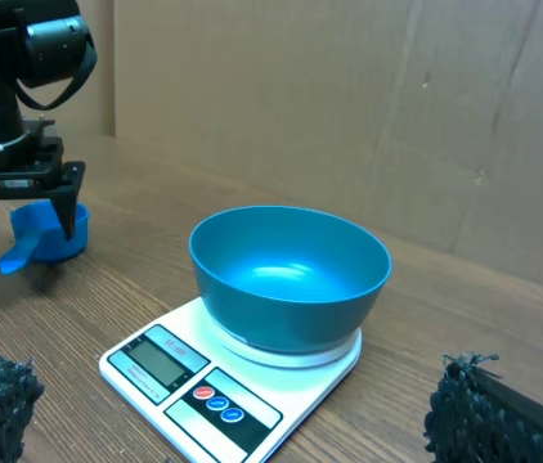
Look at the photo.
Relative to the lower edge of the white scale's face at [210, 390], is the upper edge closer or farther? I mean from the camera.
Farther.
